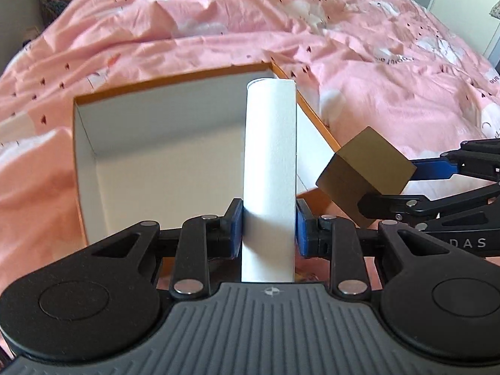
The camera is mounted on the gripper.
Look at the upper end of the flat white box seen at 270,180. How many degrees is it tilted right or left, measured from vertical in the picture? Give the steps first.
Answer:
Ends: upper 273,78; lower 268,282
Result: 1° right
